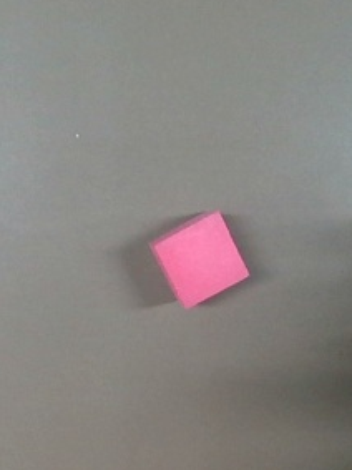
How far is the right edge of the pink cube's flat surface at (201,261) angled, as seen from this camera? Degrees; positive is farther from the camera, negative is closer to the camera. 7
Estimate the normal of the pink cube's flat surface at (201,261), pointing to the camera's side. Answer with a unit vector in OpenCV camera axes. x=0.08, y=0.04, z=-1.00
